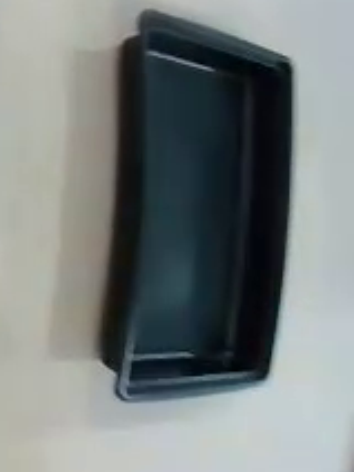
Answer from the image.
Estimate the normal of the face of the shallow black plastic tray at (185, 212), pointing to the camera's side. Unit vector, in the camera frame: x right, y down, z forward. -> x=0.72, y=0.11, z=-0.68
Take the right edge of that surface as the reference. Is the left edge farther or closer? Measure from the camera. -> Closer.
